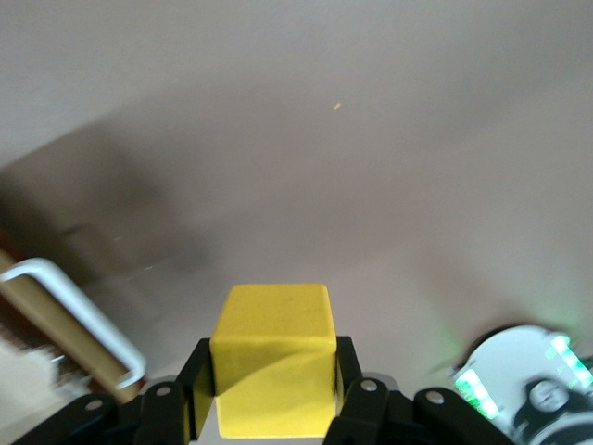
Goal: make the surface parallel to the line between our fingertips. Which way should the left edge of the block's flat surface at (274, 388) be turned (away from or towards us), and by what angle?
turn it towards us by 3°
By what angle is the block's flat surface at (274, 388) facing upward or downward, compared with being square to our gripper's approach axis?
downward by 6°
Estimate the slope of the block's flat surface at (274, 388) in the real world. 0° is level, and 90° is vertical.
18°
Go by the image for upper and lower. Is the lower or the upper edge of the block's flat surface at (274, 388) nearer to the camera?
the upper edge
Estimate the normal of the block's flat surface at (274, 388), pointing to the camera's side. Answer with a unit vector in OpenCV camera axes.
x=-0.04, y=0.21, z=-0.98
